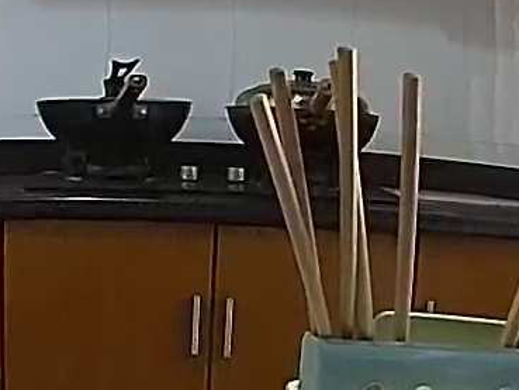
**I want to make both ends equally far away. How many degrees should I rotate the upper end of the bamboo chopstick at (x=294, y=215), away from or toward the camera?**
Turn it away from the camera by 30°.

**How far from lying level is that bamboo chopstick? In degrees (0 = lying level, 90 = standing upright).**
59°.

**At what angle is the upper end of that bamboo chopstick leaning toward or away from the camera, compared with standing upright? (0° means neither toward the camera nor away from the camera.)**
Toward the camera by 26°.

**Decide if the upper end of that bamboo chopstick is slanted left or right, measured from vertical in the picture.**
Left.

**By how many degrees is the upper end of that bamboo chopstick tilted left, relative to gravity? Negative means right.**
18

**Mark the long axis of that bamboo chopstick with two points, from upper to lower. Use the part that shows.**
(x=259, y=95) and (x=326, y=336)

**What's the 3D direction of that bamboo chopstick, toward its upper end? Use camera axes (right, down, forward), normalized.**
[-0.25, -0.85, -0.45]

